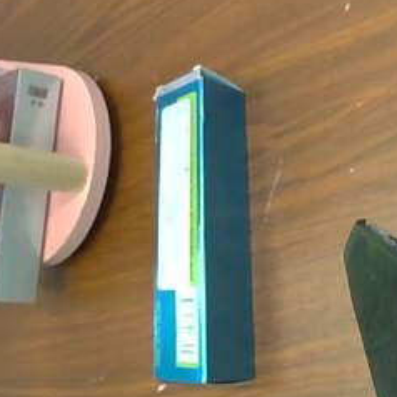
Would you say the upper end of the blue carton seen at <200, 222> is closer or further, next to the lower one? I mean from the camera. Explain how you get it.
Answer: Ends: upper <196, 67>; lower <205, 383>
Axis, lower to upper (right, down, forward): x=-0.03, y=-0.98, z=0.21
Result: further
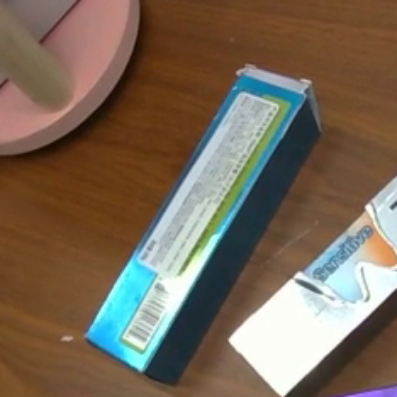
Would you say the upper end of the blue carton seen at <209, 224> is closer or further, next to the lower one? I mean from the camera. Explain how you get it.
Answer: Ends: upper <292, 72>; lower <131, 367>
Axis, lower to upper (right, down, forward): x=0.49, y=-0.85, z=0.21
Result: further
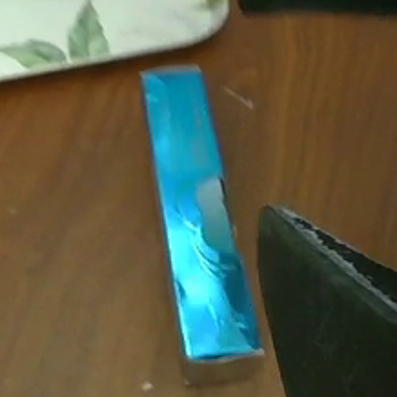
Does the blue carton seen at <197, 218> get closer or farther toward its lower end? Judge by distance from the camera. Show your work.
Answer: Ends: lower <225, 381>; upper <171, 67>
Axis, upper to lower (right, down, forward): x=0.15, y=0.88, z=-0.46
Result: closer
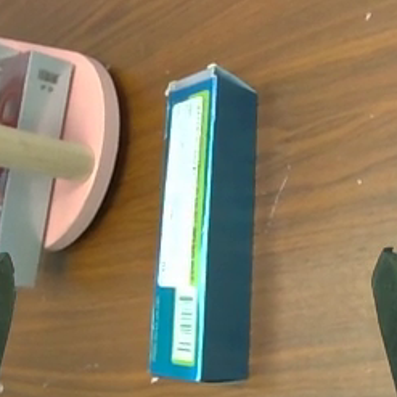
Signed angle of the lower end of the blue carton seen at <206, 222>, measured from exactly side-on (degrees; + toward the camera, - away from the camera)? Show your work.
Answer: Ends: lower <190, 380>; upper <221, 67>
Axis, upper to lower (right, down, forward): x=-0.10, y=0.98, z=-0.16
Result: 8
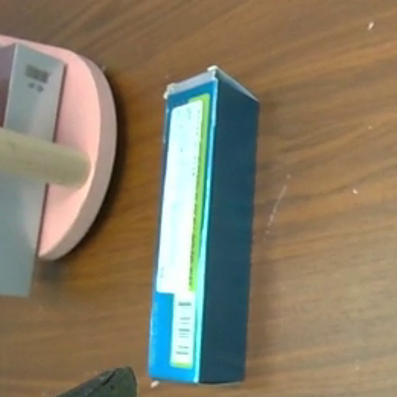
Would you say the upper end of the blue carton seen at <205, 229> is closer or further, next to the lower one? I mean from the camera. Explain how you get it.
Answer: Ends: upper <215, 67>; lower <196, 382>
Axis, lower to upper (right, down, forward): x=0.08, y=-0.98, z=0.21
Result: further
